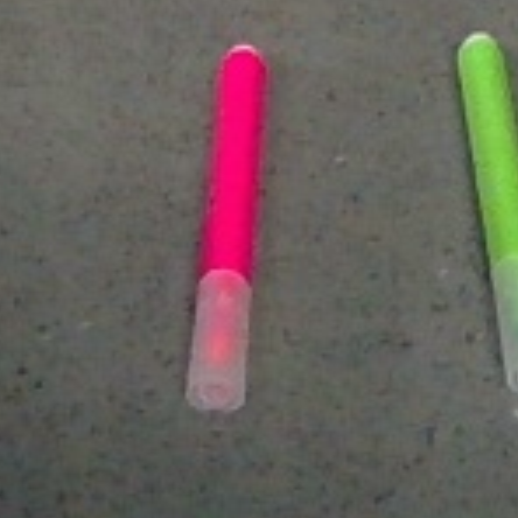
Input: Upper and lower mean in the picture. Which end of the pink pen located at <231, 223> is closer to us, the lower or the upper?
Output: The lower end
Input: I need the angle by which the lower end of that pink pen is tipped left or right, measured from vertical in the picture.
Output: 5° left
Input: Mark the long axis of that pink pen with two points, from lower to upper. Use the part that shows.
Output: <214, 412> and <246, 46>
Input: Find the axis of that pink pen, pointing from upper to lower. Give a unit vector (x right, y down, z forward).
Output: (-0.06, 0.76, -0.65)
